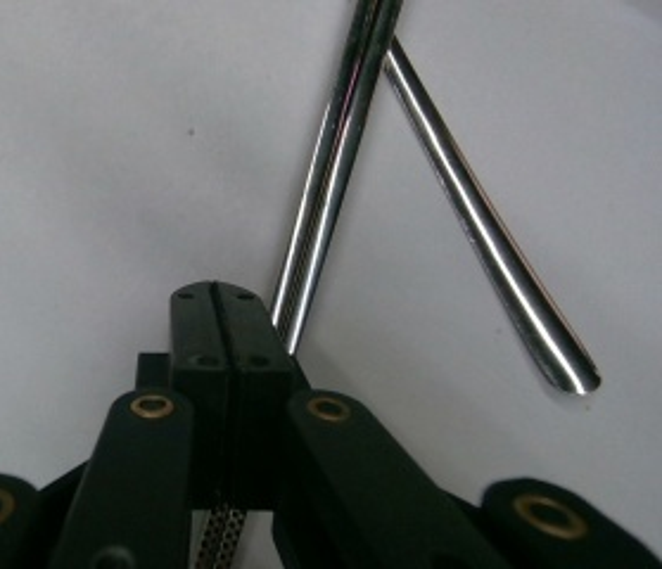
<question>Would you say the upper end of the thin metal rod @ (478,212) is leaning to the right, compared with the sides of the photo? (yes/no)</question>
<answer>No.</answer>
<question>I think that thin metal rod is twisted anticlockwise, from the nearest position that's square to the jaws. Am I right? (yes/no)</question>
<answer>Yes.</answer>
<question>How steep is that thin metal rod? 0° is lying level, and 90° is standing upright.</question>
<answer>1°.</answer>
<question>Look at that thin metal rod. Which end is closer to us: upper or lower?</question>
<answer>The lower end.</answer>
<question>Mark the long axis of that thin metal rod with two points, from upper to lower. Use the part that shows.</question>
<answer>(383,47) and (582,395)</answer>
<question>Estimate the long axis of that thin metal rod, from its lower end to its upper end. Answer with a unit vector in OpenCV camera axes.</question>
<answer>(-0.41, -0.91, 0.12)</answer>
